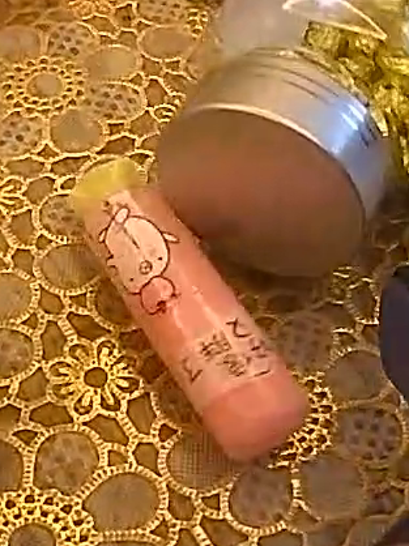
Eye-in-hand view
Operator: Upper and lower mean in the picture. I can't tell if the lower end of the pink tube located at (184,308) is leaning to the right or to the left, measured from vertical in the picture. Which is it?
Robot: To the right
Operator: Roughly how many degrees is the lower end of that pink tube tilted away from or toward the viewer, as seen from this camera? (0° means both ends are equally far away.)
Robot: Toward the viewer by 23 deg
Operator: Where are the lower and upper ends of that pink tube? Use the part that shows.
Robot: (278,448) and (92,166)
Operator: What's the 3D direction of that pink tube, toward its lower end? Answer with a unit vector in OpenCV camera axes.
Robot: x=0.51, y=0.76, z=-0.40
